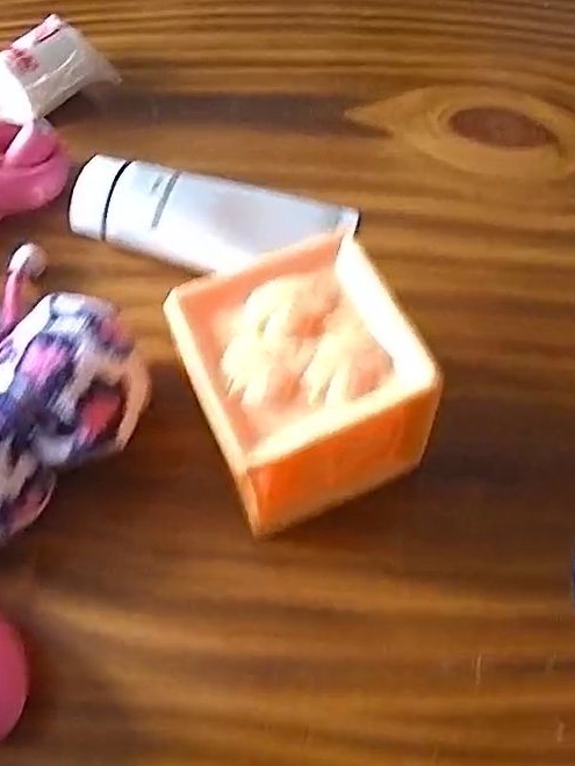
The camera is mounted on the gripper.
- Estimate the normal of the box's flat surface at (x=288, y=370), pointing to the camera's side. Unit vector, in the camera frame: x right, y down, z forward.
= x=-0.03, y=-0.49, z=-0.87
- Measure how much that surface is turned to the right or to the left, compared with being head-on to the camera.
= 2° left
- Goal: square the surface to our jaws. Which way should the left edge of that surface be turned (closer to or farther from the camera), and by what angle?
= turn it 3° closer to the camera
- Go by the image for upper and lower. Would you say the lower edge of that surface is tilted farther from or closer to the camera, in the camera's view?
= closer
